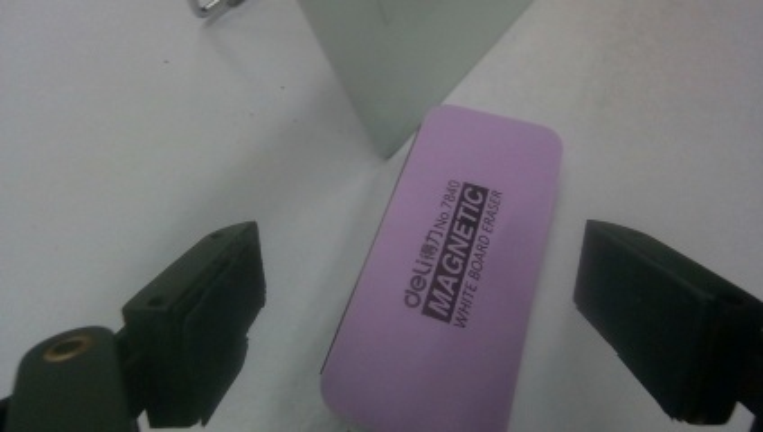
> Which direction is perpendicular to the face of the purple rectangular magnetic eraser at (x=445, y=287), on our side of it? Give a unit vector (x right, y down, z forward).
[-0.04, -0.43, -0.90]
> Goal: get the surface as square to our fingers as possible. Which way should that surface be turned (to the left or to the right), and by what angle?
Turn it 3 degrees right
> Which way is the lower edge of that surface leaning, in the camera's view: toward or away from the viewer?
Toward
